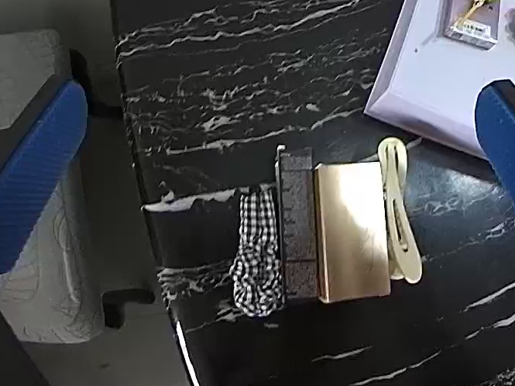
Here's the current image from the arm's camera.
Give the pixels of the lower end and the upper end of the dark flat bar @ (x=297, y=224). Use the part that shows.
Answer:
(x=300, y=301) and (x=295, y=146)
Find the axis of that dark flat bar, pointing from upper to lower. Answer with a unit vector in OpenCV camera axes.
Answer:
x=0.01, y=1.00, z=-0.09
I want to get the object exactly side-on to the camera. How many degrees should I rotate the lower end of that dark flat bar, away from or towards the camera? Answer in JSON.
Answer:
{"turn": "away", "degrees": 1}
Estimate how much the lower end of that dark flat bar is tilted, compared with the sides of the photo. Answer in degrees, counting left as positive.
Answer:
-2
